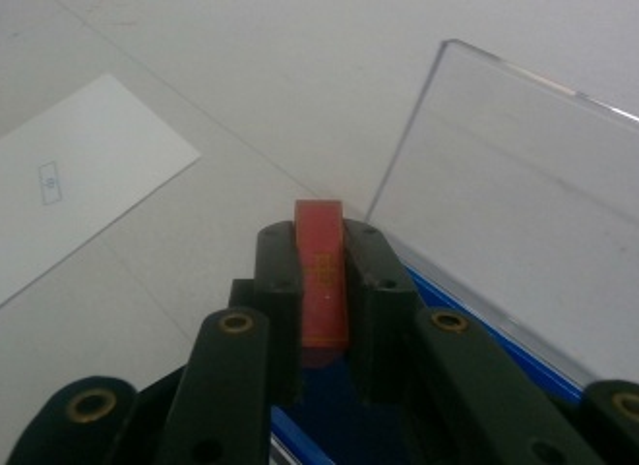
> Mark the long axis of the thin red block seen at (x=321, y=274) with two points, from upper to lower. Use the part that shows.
(x=315, y=199) and (x=327, y=352)
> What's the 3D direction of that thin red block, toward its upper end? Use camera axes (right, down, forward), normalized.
[-0.07, -0.86, 0.50]
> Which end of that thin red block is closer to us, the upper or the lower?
the lower end
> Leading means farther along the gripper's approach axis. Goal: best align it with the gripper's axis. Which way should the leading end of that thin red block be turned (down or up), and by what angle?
turn it down by 42°
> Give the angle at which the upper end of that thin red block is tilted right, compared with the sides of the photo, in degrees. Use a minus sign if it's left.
-5
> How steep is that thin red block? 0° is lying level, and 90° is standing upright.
0°
